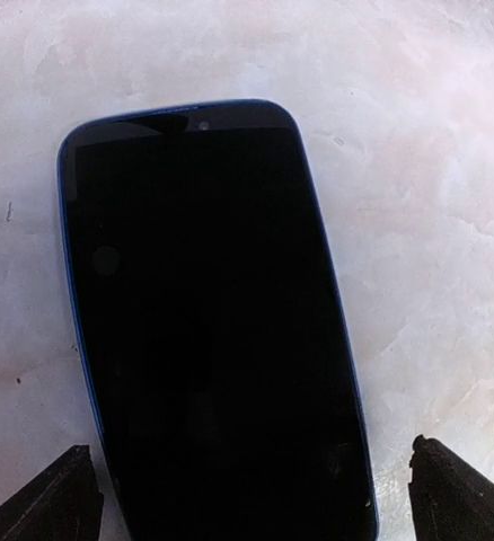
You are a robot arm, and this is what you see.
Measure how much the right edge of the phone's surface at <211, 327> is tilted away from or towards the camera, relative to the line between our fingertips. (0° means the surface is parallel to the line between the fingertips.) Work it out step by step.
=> Normal (right, down, forward): x=0.16, y=-0.15, z=-0.98
Line between the fingertips: x=1.00, y=-0.02, z=-0.01
Result: 10 deg away from the camera
